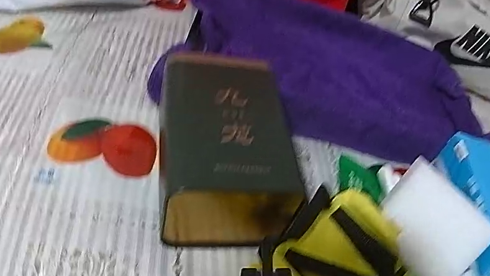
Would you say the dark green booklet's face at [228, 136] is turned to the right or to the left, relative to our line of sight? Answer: Right
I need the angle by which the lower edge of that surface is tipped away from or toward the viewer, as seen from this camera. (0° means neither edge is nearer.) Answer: 44 deg toward
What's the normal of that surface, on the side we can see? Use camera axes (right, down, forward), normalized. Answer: (0.24, -0.67, -0.70)
